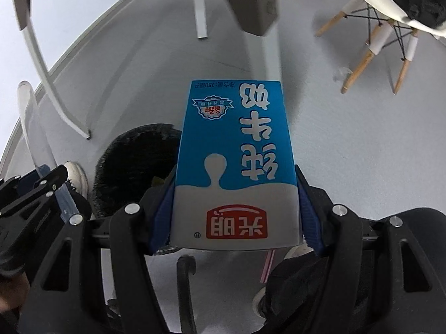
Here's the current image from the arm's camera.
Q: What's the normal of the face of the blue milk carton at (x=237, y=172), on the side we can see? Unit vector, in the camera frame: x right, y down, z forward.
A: (-0.05, -0.38, -0.93)
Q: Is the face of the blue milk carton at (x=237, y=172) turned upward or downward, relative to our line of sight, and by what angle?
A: up by 20 degrees
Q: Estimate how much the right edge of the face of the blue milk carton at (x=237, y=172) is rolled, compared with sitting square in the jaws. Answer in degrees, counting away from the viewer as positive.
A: 1
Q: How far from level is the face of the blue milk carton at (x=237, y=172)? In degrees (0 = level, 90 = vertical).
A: 8 degrees
